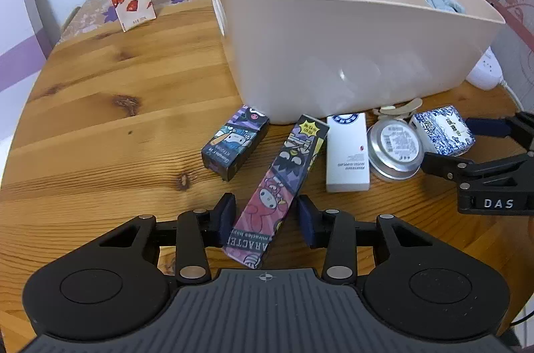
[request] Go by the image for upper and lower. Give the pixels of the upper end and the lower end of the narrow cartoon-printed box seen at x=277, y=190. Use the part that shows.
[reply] x=315, y=118 and x=237, y=261
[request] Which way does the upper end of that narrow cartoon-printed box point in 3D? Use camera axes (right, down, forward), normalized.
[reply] (0.44, -0.75, 0.48)
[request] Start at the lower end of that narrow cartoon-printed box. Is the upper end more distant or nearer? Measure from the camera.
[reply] more distant
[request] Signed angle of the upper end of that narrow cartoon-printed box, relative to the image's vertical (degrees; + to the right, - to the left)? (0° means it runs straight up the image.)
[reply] 29
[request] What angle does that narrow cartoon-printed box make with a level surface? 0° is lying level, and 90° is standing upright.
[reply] 7 degrees
